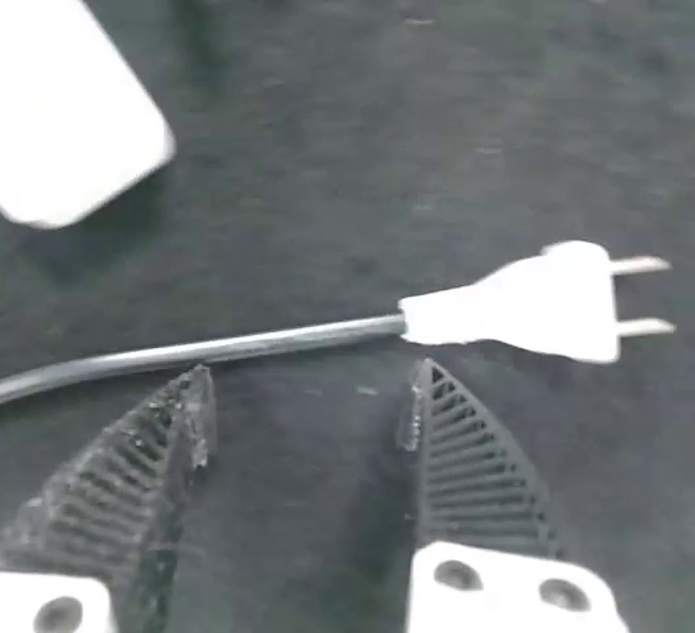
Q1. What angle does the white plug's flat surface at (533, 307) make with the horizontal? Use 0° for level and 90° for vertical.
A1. 3 degrees

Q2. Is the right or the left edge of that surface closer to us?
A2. Left

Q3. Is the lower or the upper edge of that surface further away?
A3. Lower

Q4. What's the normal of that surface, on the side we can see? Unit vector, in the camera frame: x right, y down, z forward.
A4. [0.16, 0.16, -0.97]

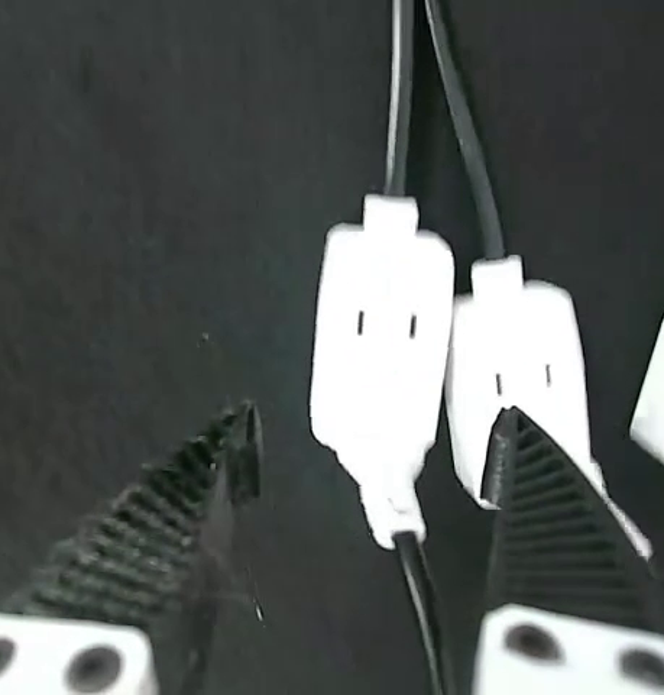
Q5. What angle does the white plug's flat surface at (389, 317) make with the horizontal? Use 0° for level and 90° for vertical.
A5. 18 degrees

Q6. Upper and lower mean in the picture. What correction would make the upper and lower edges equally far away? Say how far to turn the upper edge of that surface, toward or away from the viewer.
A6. Turn it toward the viewer by 4 degrees

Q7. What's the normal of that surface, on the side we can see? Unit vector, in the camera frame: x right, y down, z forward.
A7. [0.00, -0.02, -1.00]

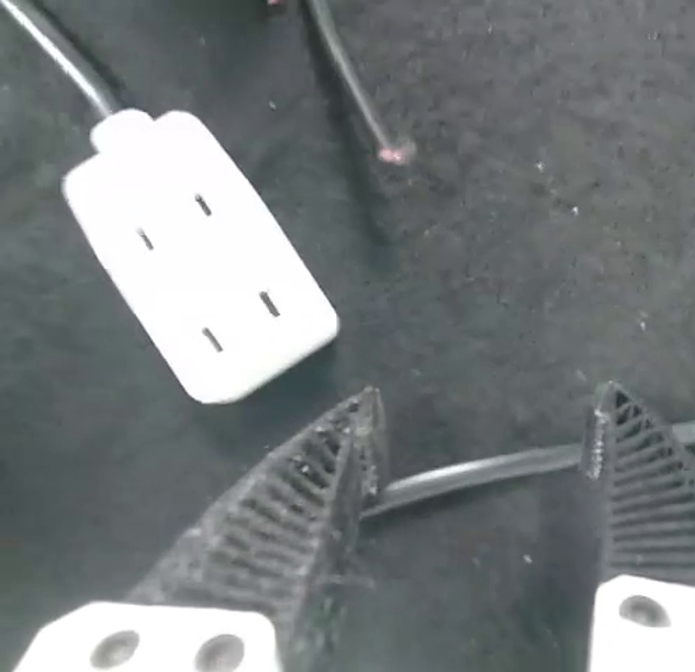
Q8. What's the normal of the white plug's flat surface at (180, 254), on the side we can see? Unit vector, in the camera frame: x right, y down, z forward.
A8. [0.00, -0.06, -1.00]

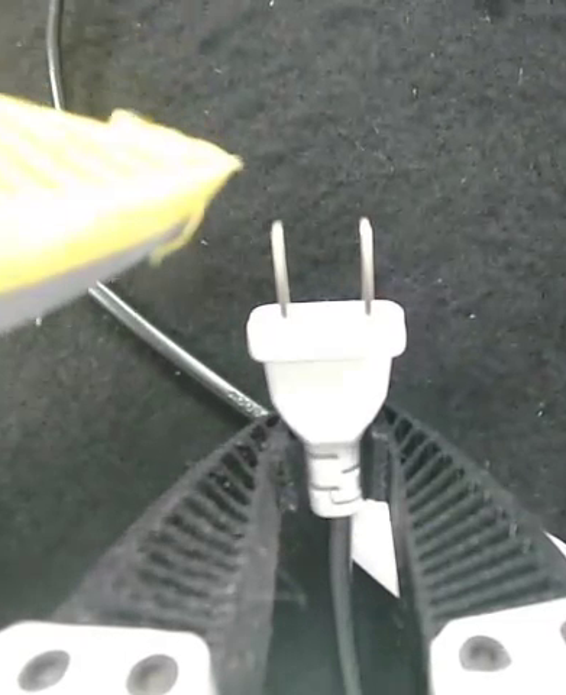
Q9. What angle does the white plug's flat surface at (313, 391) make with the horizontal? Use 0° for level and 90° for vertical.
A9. 31 degrees

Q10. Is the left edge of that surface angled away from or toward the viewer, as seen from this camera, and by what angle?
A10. Away by 5 degrees

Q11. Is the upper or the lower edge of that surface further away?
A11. Lower

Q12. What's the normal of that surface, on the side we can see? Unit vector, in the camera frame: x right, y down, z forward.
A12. [-0.12, 0.39, -0.91]

